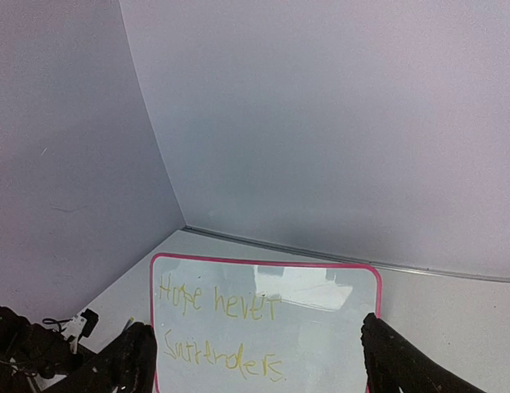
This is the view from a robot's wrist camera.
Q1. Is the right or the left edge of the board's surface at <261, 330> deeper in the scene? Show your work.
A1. Normal (right, down, forward): (-0.36, -0.12, -0.92)
Result: left

